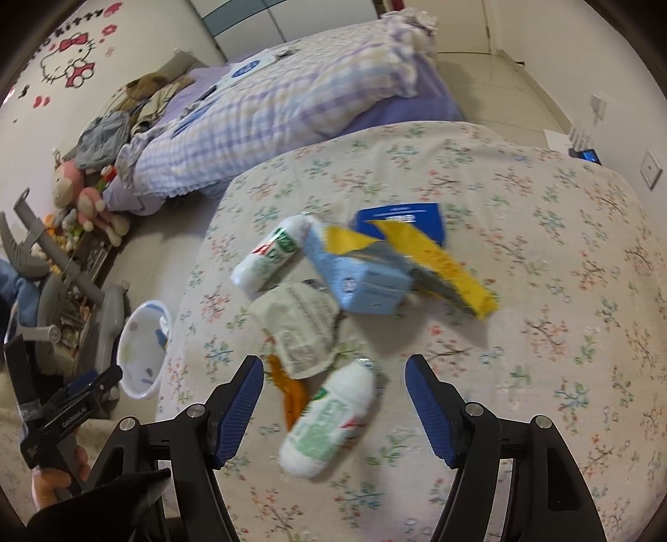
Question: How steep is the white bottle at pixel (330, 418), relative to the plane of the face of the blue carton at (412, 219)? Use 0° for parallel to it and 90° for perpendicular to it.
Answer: 3°.

